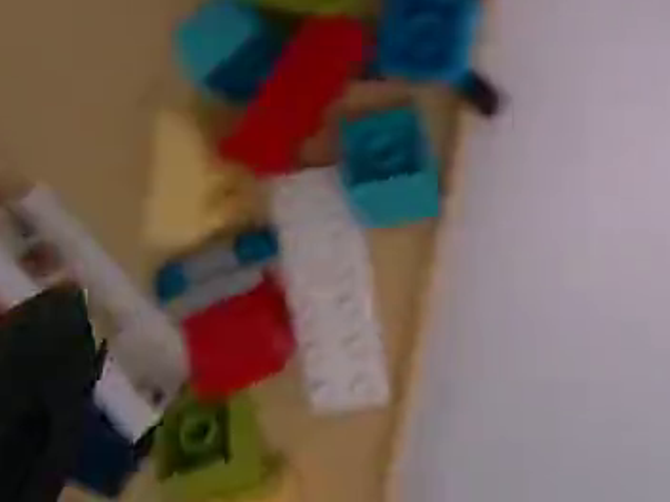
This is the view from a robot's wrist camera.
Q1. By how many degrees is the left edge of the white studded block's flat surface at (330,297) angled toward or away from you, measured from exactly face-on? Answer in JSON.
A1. {"direction": "away", "degrees": 7}

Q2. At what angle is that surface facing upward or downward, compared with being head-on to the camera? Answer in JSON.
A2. {"direction": "down", "degrees": 22}

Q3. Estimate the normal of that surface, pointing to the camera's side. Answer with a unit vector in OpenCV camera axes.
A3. [-0.11, 0.32, -0.94]

